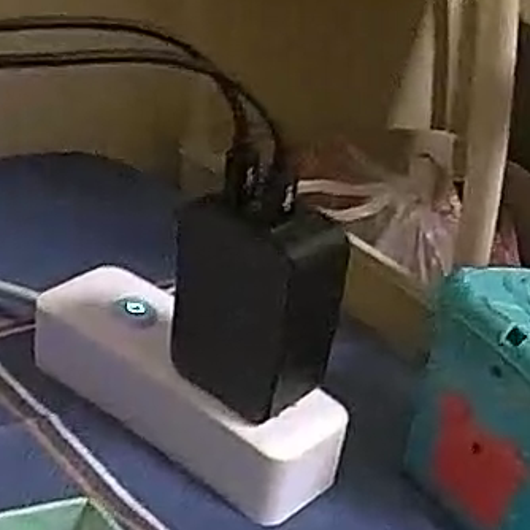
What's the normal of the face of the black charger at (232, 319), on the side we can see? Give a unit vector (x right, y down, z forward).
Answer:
x=-0.51, y=0.31, z=-0.80
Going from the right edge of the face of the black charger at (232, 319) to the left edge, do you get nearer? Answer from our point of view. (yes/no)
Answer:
No.
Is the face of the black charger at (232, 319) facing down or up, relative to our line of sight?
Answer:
Down.
